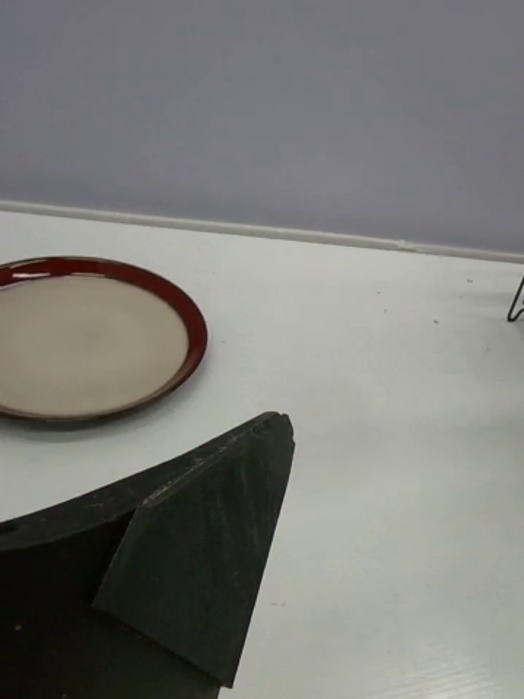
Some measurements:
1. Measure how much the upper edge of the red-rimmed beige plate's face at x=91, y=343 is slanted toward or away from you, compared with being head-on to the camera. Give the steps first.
Normal (right, down, forward): x=0.08, y=-0.71, z=-0.69
Result: 46 degrees away.
